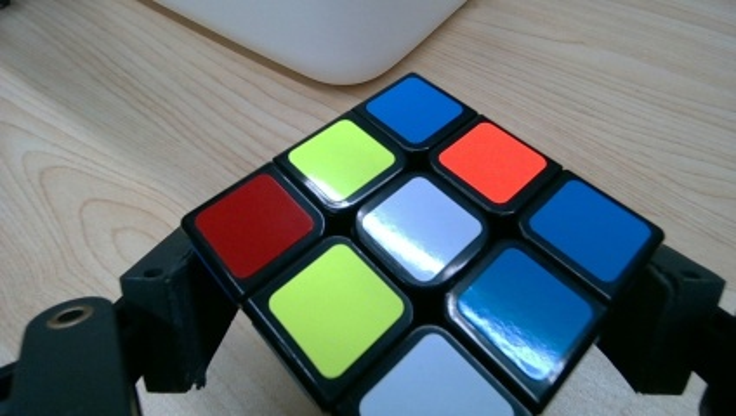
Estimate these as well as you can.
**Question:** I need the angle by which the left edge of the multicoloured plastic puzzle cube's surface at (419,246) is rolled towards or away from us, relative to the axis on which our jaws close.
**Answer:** 1 degree away from us

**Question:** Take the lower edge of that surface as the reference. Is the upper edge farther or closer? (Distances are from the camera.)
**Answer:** Farther

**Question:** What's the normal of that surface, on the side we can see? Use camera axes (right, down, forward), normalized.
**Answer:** (-0.01, -0.52, -0.86)

